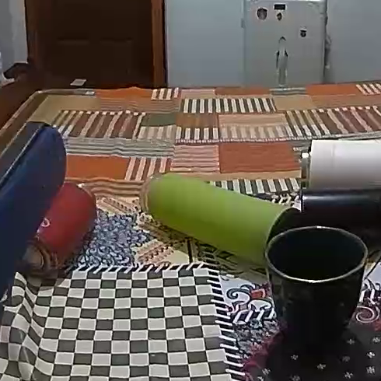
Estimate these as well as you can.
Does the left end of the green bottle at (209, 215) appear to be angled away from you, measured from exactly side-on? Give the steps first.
Ends: left (144, 187); right (276, 240)
Axis, right to left (right, down, forward): [-0.72, -0.28, 0.63]
Result: yes
